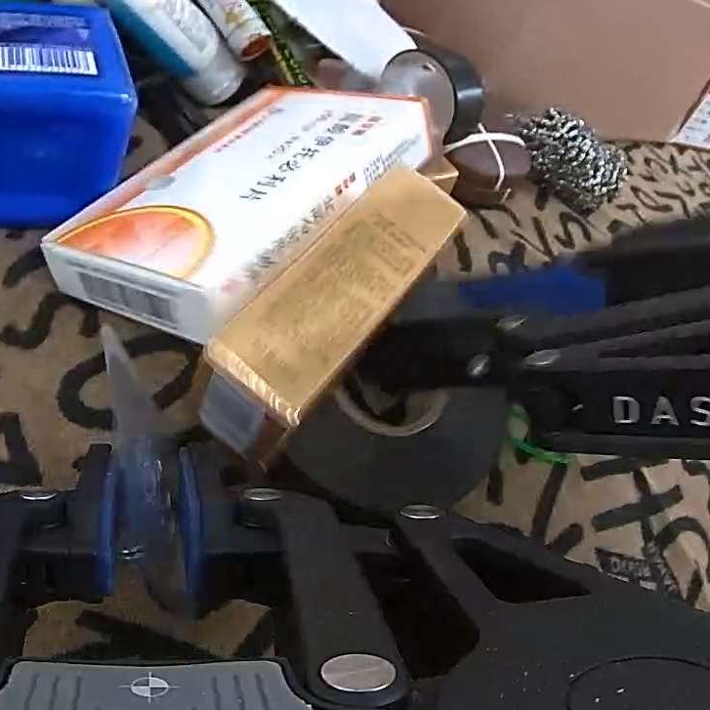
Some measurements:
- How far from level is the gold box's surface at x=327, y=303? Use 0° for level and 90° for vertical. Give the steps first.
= Normal (right, down, forward): (0.27, -0.54, -0.79)
Up: (0.42, -0.61, -0.67)
Result: 11 deg
